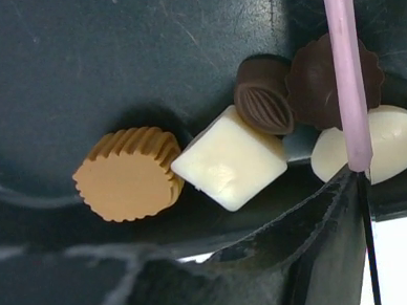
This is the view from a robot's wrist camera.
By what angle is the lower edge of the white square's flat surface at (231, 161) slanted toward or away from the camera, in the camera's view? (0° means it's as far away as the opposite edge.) away from the camera by 30°
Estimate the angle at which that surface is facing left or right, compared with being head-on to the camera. left by 9°
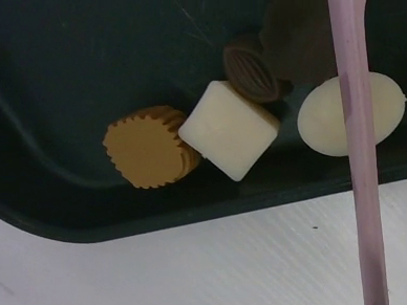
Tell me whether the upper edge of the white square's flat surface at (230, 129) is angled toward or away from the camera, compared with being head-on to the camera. toward the camera
